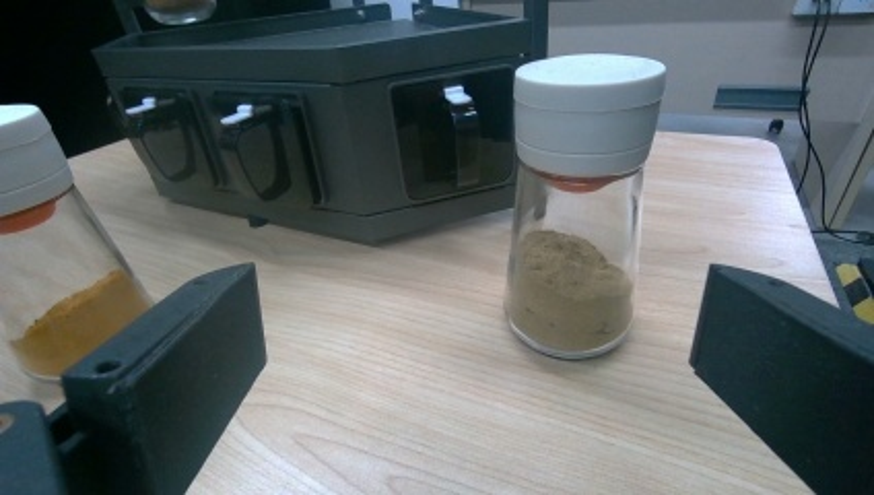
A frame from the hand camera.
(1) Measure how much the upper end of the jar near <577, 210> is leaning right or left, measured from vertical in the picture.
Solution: 2° right
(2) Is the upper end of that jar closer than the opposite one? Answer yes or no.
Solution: yes
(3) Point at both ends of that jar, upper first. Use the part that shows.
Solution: <582, 54> and <572, 359>
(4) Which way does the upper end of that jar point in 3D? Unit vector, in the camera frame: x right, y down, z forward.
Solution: [-0.11, -0.88, -0.46]
